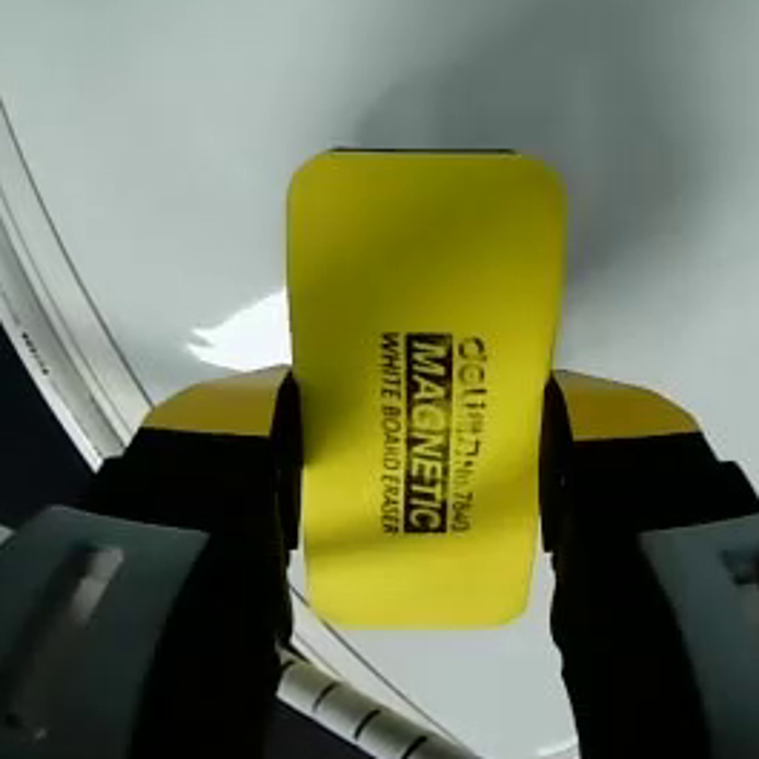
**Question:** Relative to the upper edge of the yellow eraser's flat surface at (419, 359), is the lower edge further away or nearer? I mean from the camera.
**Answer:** further away

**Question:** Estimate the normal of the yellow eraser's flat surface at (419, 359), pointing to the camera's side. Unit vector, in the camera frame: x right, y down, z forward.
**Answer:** x=-0.05, y=0.35, z=-0.94

